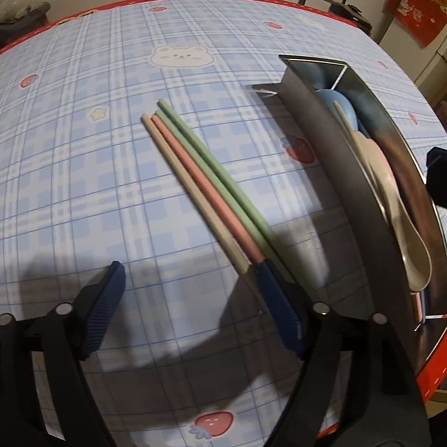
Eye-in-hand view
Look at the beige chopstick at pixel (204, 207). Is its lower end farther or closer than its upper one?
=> Closer.
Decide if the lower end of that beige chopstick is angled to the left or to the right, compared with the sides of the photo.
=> Right.
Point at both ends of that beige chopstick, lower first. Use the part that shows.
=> (264, 301) and (143, 115)
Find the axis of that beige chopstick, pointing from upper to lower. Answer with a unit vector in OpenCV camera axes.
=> (0.54, 0.83, -0.13)
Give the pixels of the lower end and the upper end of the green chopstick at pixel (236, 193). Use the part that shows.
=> (305, 291) and (159, 99)
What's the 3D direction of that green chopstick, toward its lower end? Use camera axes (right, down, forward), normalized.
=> (0.58, 0.81, -0.14)
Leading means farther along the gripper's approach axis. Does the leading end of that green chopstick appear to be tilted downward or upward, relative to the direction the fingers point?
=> Up.
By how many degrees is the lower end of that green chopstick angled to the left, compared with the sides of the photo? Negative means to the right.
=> -37
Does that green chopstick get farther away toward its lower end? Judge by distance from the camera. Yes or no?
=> No.
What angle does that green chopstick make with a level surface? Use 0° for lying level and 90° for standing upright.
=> 1°.
